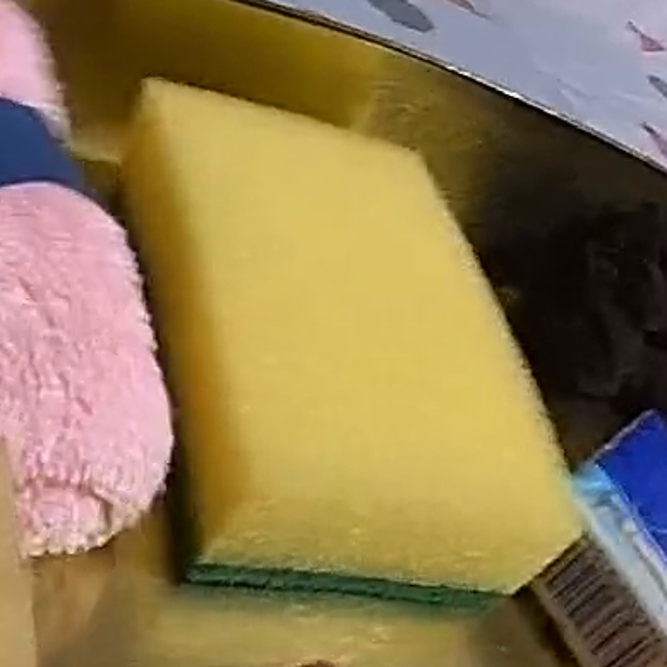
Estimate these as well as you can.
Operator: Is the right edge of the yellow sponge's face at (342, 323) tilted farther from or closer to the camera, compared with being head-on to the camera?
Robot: Farther.
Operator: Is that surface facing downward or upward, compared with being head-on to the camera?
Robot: Up.
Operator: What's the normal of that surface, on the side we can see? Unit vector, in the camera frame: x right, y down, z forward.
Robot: [0.47, -0.64, -0.61]
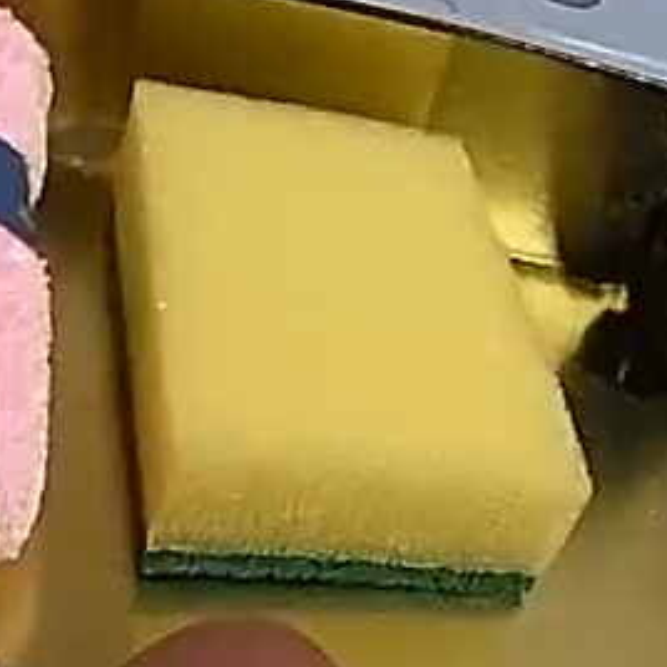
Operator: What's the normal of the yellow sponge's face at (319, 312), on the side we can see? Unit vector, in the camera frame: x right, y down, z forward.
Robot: [0.30, -0.72, -0.63]
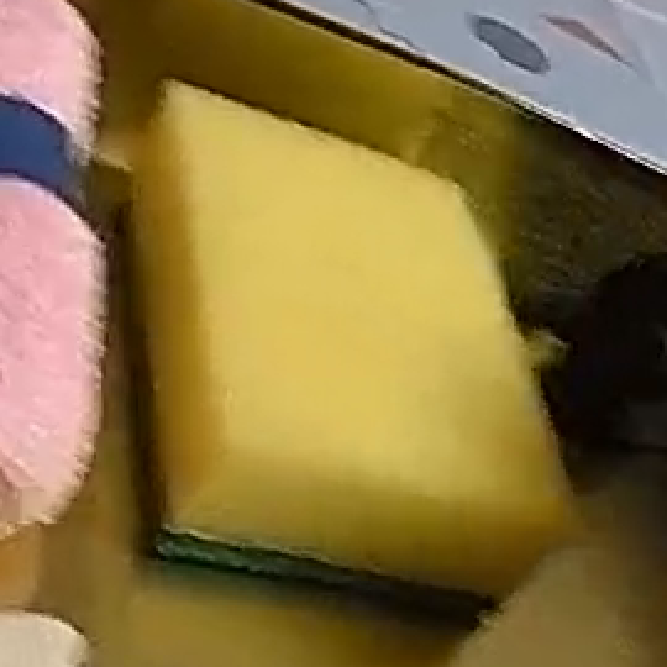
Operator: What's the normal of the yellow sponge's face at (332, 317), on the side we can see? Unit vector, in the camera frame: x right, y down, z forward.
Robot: [0.47, -0.67, -0.57]
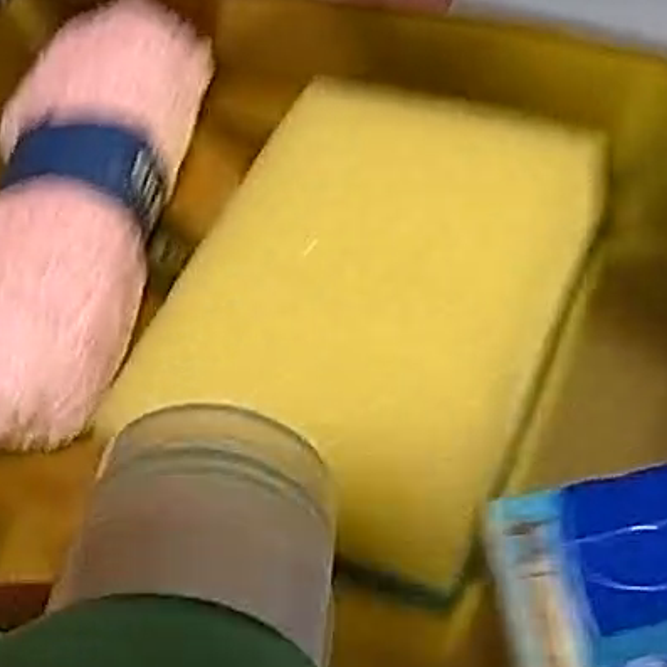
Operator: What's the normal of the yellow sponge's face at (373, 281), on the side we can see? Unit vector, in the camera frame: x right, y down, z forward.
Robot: [-0.14, -0.59, -0.79]
